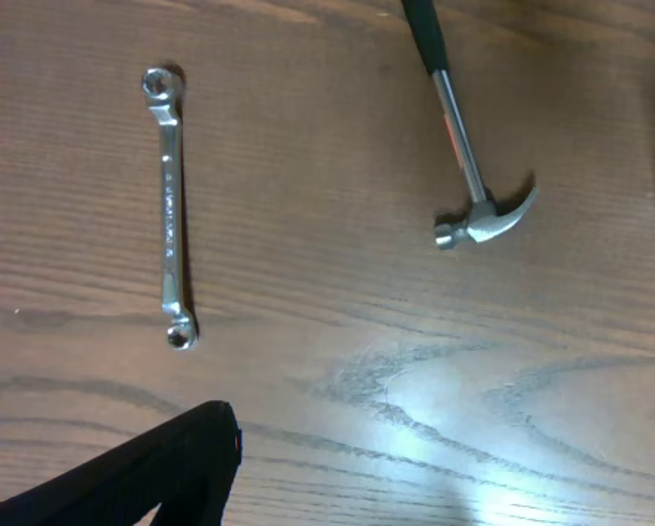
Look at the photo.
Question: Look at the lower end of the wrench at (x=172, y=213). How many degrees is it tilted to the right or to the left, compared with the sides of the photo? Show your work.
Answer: Ends: lower (x=178, y=350); upper (x=166, y=68)
Result: right by 2 degrees

